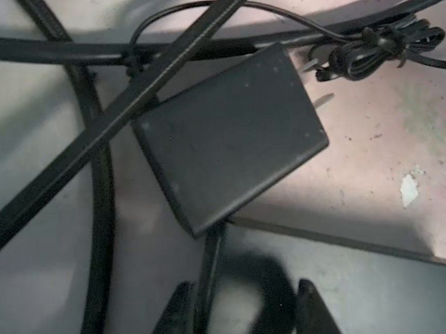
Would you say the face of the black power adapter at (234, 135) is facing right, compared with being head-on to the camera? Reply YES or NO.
YES
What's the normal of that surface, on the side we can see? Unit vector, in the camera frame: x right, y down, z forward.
x=0.19, y=0.03, z=-0.98
